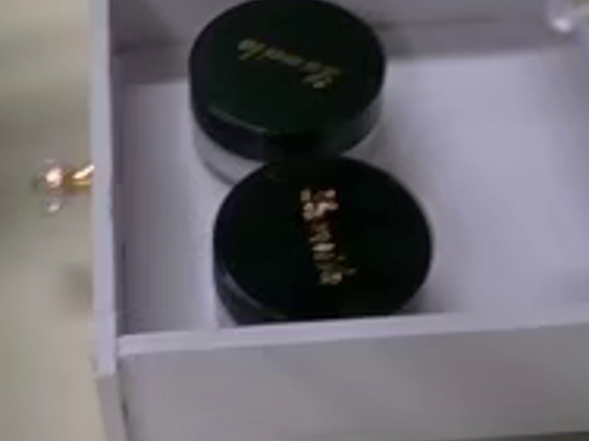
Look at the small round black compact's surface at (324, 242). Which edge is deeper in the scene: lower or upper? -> upper
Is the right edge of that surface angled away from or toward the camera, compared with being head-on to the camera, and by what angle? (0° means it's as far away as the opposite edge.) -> 1° away
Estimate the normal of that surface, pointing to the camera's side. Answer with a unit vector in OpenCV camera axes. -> [-0.01, -0.60, -0.80]
